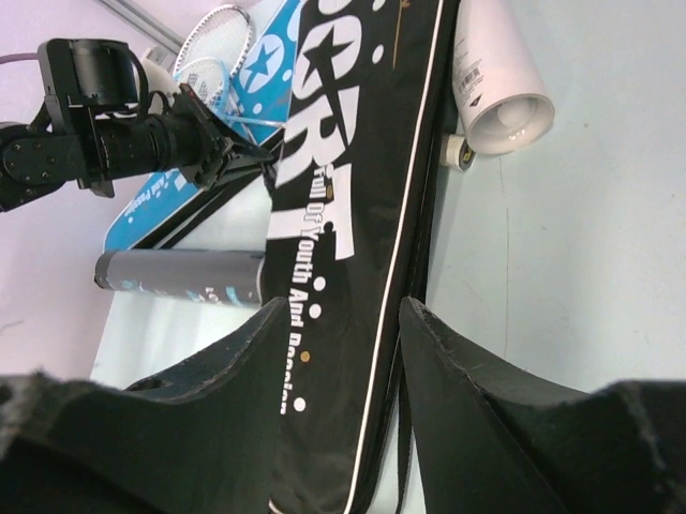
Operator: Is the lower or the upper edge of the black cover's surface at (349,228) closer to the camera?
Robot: lower
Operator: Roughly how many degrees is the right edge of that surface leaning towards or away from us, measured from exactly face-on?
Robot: towards by 43°
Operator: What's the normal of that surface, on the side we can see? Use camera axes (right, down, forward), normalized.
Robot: x=-0.68, y=-0.18, z=-0.71
